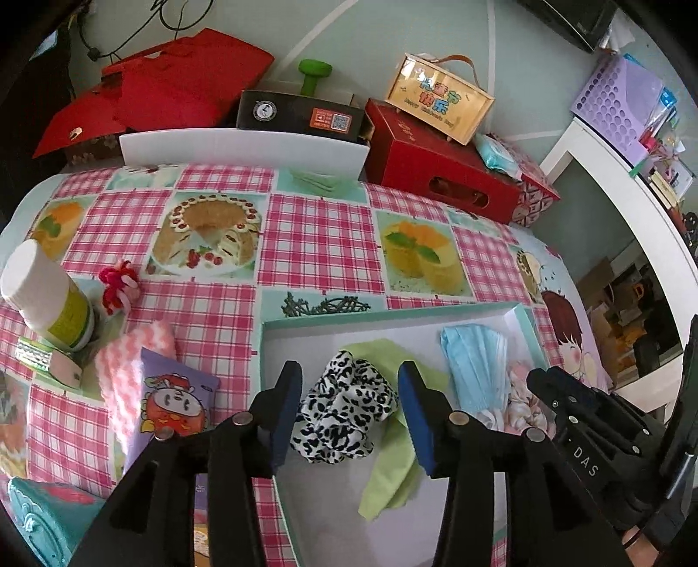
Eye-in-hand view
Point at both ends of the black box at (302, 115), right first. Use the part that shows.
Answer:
(367, 130) and (237, 108)
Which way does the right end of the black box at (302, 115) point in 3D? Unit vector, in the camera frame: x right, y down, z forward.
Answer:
x=0.92, y=0.03, z=0.39
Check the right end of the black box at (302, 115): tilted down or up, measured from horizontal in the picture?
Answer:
Down
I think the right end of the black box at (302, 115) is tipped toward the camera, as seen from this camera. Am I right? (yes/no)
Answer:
No
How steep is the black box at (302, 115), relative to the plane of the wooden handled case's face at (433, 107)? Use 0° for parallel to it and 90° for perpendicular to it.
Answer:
43°
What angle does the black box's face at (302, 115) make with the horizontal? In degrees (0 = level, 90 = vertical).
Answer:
70°
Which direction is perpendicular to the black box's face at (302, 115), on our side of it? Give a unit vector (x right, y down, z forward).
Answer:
x=0.29, y=0.60, z=-0.75
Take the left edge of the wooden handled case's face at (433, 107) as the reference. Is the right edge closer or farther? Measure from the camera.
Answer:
Closer
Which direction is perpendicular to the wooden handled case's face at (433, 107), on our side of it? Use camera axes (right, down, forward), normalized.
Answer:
x=-0.51, y=0.61, z=-0.61
